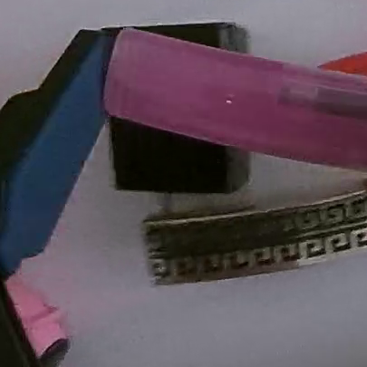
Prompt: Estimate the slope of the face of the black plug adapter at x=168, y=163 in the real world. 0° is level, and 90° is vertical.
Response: 11 deg

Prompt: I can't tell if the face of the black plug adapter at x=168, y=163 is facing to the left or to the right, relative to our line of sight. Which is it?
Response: to the left

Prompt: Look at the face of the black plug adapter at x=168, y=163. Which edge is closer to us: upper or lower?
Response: the upper edge

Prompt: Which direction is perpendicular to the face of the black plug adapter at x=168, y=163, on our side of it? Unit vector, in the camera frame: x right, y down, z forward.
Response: [-0.30, 0.31, -0.90]

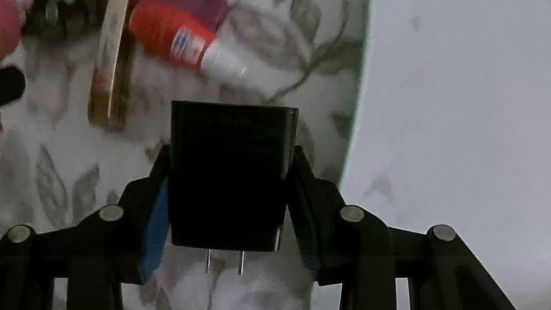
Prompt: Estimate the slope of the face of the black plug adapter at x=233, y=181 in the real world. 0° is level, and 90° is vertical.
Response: 24 deg

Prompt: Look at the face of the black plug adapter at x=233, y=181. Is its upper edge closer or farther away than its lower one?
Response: closer

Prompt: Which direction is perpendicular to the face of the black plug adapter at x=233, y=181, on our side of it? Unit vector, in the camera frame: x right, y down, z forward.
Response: [0.11, 0.34, -0.93]

